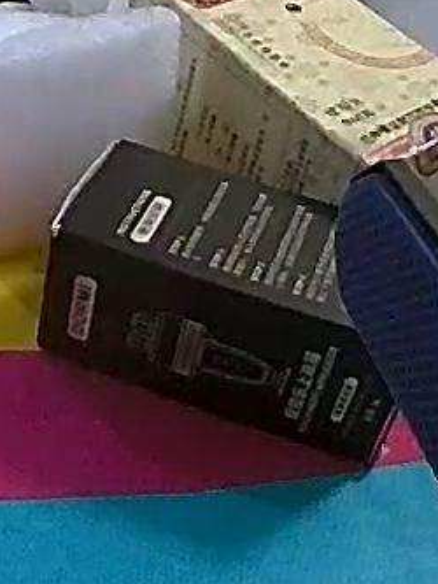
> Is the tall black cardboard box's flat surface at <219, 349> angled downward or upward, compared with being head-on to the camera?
down
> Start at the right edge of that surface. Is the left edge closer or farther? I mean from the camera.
farther
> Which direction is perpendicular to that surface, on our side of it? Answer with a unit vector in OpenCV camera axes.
[-0.30, 0.60, -0.75]
